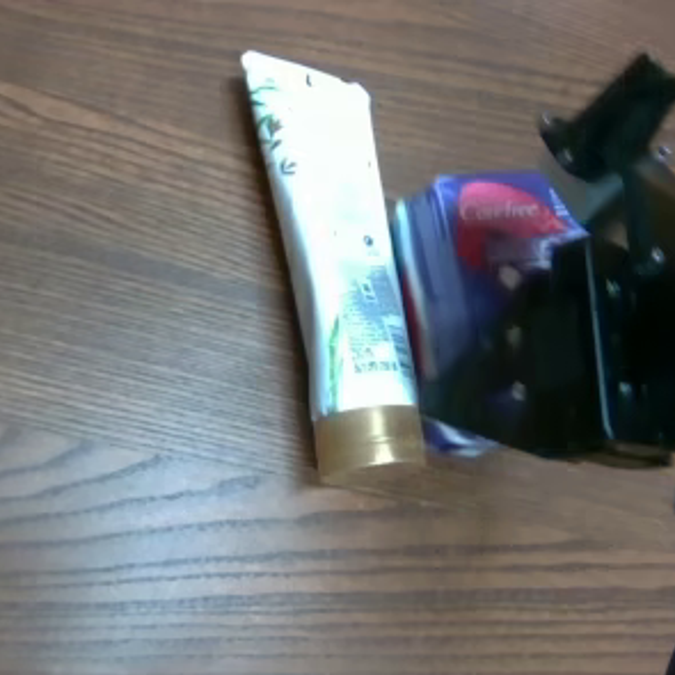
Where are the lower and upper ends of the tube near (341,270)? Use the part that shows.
(377,481) and (302,39)
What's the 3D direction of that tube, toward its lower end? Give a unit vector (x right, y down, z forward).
[0.15, 0.92, -0.36]
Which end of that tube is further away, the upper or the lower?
the upper end
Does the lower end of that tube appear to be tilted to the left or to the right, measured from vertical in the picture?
to the right
